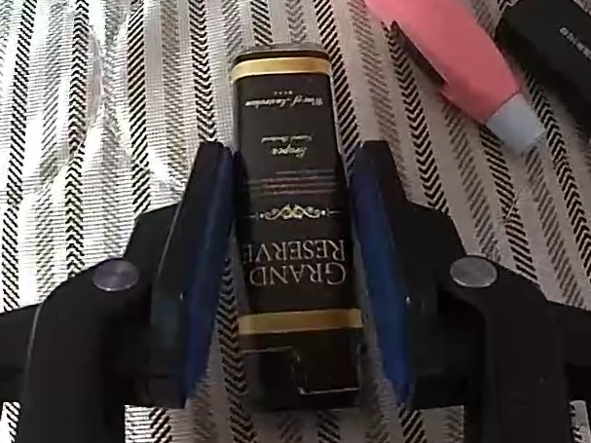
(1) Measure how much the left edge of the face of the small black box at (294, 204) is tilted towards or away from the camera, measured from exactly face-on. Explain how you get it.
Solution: Normal (right, down, forward): [0.02, -0.22, -0.98]
Result: 1 degree towards
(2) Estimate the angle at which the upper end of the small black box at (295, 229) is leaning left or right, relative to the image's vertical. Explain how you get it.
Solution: Ends: upper (278, 47); lower (313, 409)
Result: 5 degrees left
